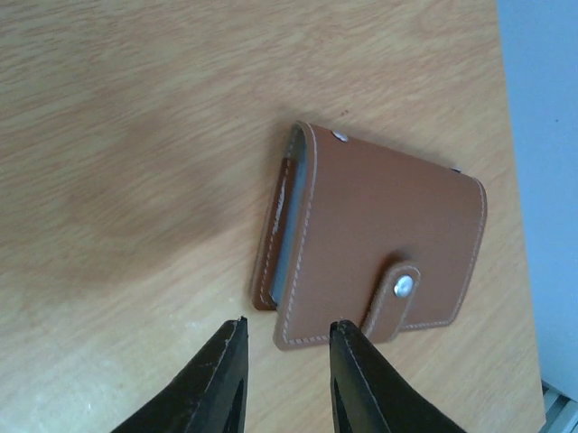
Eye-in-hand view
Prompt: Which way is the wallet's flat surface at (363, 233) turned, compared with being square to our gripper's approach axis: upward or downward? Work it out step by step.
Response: Normal (right, down, forward): x=0.49, y=0.15, z=-0.86
Fingers: x=0.00, y=-0.44, z=0.90
Result: Upward

